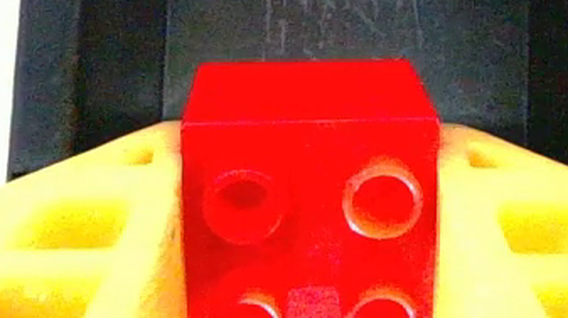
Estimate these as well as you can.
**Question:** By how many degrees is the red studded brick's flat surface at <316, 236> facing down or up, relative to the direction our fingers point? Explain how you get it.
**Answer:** Normal (right, down, forward): [0.03, 0.44, -0.90]
Fingers: [0.04, -0.76, 0.65]
Result: 23° up.

